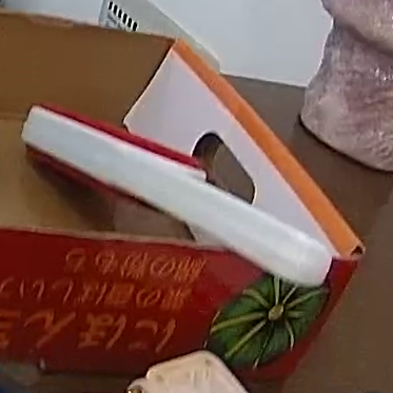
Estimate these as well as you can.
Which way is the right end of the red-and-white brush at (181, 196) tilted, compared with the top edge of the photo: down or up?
down
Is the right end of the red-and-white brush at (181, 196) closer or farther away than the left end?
closer
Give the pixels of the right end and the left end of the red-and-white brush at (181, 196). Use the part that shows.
(332, 278) and (25, 119)
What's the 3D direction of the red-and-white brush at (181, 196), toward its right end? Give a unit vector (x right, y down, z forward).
x=0.61, y=0.28, z=-0.74
